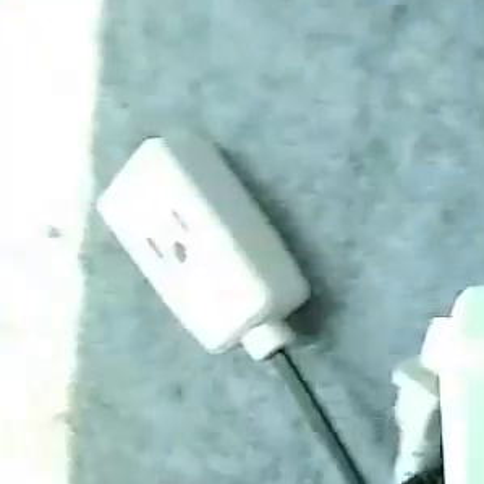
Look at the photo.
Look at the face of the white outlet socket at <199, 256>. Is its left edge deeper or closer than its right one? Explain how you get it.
Normal (right, down, forward): x=-0.65, y=0.13, z=-0.74
Result: Deeper
